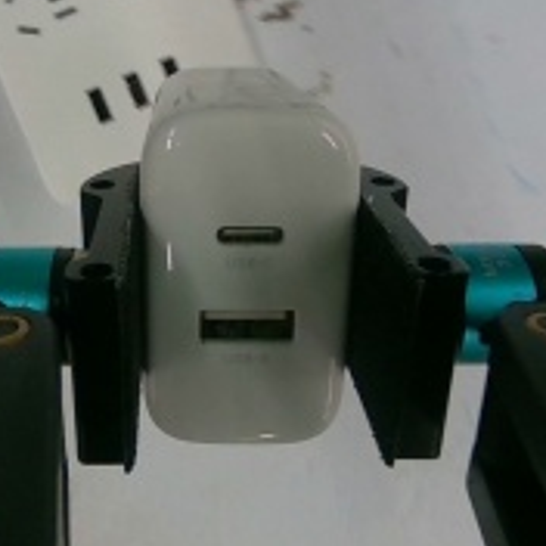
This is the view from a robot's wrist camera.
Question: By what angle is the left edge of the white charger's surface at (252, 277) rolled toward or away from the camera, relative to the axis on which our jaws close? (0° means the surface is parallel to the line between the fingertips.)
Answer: away by 1 degree

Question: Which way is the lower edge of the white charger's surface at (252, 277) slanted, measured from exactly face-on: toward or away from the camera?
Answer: away

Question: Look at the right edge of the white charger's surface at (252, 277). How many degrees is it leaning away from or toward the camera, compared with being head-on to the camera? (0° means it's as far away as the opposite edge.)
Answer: away by 6 degrees

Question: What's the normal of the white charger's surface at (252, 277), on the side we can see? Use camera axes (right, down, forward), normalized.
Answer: (0.13, 0.38, -0.92)

